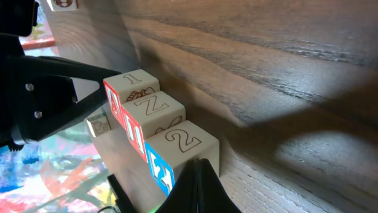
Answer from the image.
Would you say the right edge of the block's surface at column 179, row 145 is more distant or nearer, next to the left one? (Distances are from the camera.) nearer
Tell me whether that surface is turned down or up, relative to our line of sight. up
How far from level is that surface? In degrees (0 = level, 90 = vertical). 88 degrees
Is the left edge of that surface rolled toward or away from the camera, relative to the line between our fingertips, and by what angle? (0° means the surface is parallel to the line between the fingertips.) 4 degrees away from the camera
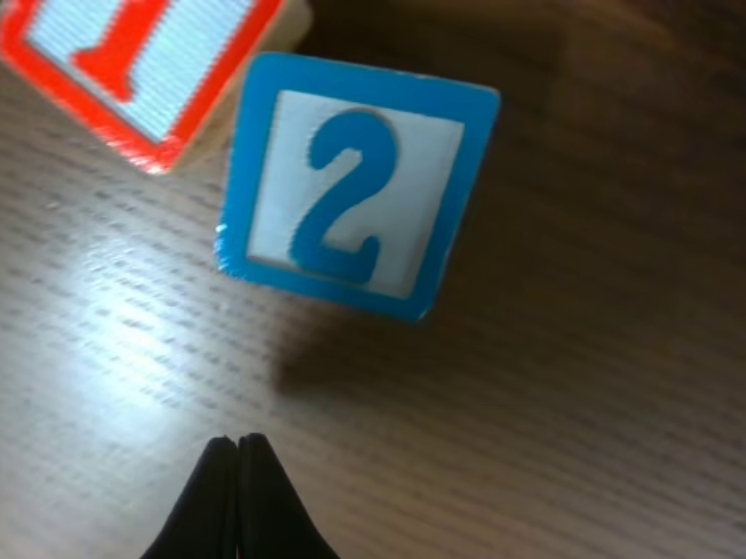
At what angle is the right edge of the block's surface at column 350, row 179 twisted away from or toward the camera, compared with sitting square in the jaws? 12 degrees toward the camera
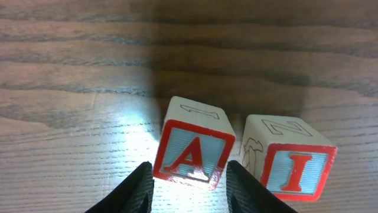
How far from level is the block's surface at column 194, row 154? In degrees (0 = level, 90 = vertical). 4 degrees
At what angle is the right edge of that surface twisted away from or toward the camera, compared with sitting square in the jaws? 1 degree toward the camera
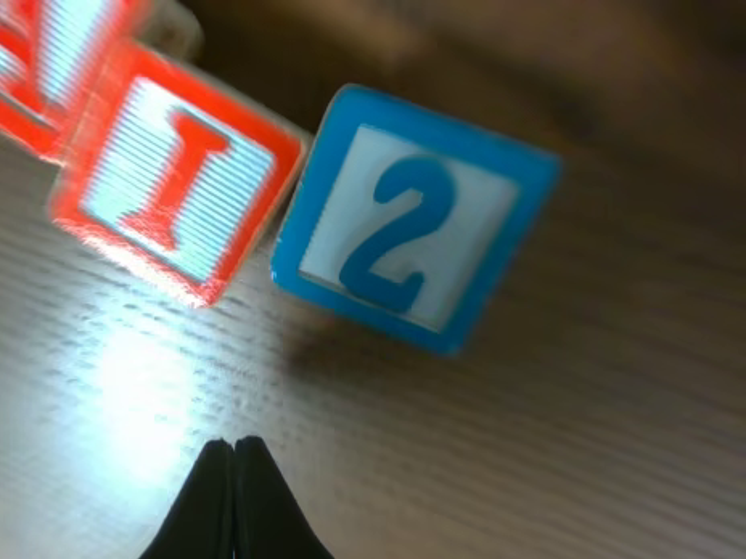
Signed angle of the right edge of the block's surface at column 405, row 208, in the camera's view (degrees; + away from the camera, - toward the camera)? 6
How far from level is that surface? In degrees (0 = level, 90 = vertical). 10 degrees
